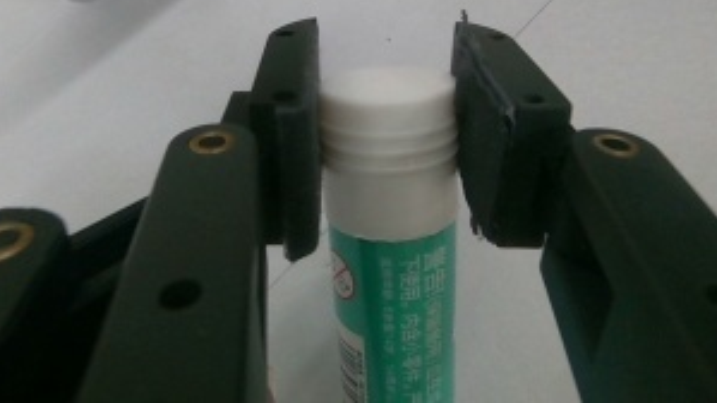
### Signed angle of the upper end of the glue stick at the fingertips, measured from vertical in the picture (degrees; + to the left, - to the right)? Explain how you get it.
Ends: upper (x=383, y=67); lower (x=398, y=402)
Result: 3

